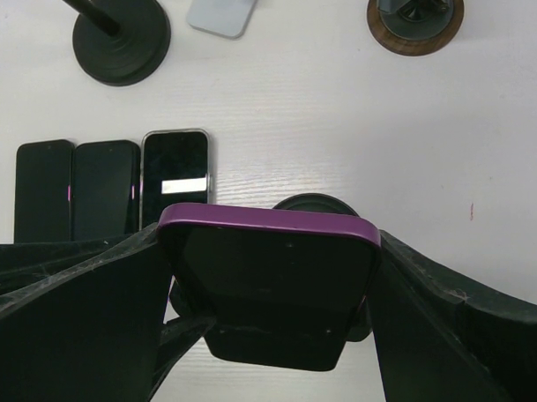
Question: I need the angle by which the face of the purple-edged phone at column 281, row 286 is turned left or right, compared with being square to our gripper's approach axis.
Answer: Left by 6°.

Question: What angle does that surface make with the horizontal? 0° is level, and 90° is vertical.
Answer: 56°.

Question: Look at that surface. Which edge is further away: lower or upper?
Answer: The lower edge.

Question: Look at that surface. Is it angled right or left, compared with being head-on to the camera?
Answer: Left.

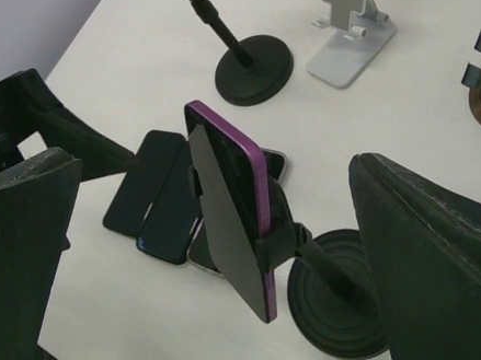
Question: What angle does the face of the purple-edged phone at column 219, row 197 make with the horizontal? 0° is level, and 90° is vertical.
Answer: 60°.

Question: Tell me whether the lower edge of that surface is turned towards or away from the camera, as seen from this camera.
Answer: Away from the camera.

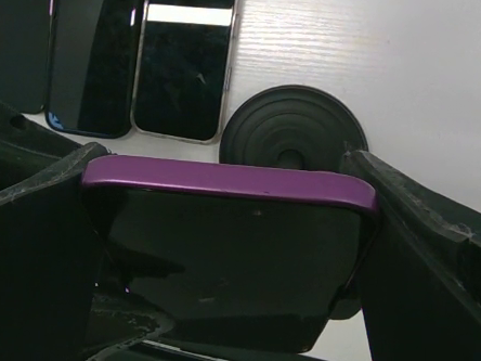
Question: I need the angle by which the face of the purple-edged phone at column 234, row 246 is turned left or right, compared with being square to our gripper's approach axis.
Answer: Left by 4°.

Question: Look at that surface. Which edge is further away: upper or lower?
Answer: The lower edge.

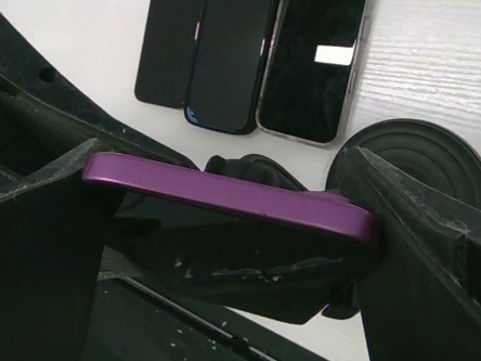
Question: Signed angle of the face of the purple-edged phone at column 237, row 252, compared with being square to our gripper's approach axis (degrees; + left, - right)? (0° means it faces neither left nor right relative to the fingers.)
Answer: 11

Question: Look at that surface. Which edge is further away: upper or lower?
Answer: The lower edge.

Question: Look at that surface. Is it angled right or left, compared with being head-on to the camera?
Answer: Left.

